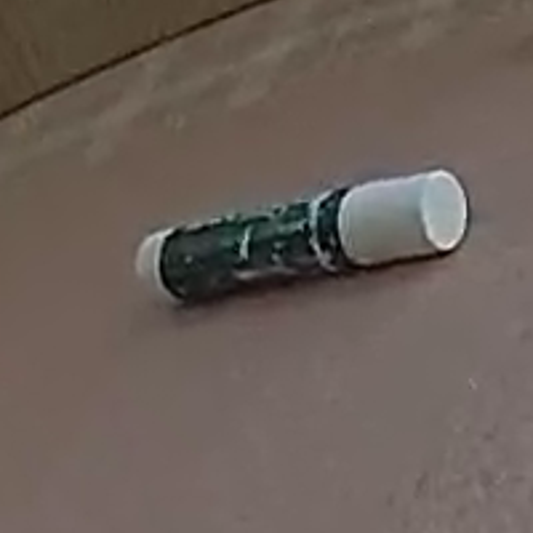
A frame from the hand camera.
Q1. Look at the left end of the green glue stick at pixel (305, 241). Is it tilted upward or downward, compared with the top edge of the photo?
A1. down

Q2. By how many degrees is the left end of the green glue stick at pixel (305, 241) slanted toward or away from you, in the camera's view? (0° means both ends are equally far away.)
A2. 36° away

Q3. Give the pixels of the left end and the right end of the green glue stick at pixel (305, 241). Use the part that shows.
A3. (141, 280) and (470, 209)

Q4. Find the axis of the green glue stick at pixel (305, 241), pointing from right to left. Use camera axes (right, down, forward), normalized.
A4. (-0.79, 0.14, 0.60)

